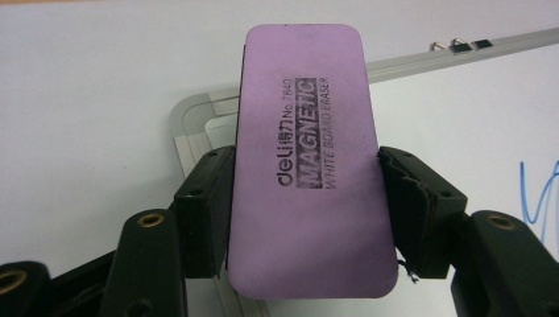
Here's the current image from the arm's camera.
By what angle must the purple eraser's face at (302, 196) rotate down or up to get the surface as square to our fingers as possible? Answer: turn it 37 degrees down
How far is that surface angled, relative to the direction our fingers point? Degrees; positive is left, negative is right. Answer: 1
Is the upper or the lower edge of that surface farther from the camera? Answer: the upper edge
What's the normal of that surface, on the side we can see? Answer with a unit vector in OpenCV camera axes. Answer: (-0.01, -0.34, -0.94)
